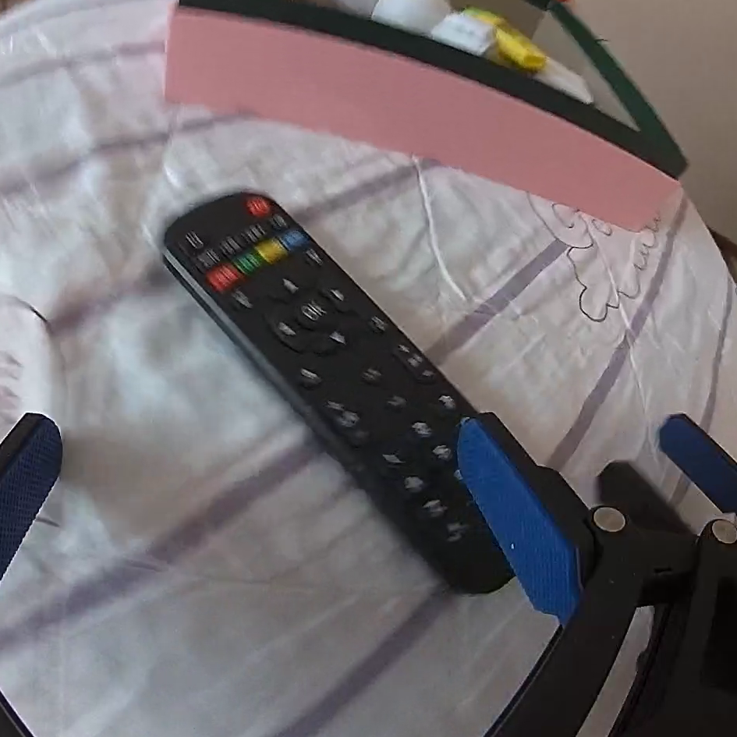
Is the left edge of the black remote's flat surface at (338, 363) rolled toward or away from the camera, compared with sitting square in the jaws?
Toward the camera
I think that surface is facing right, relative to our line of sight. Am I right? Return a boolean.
True
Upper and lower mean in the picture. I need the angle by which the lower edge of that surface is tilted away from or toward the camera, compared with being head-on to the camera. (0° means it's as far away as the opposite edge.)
Toward the camera by 25°
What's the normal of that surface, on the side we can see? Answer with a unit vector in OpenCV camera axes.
x=0.35, y=-0.40, z=-0.85
